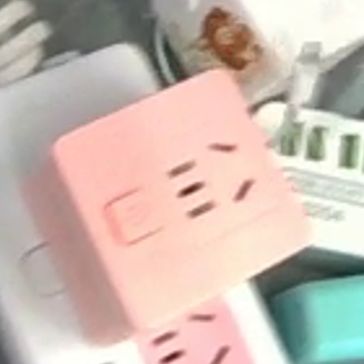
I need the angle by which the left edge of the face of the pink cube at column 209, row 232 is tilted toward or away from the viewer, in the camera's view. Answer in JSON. {"direction": "toward", "degrees": 17}
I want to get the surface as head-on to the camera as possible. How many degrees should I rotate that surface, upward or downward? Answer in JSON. {"turn": "down", "degrees": 9}
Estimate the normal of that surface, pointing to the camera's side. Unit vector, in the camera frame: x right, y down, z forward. (0.27, -0.19, -0.94)
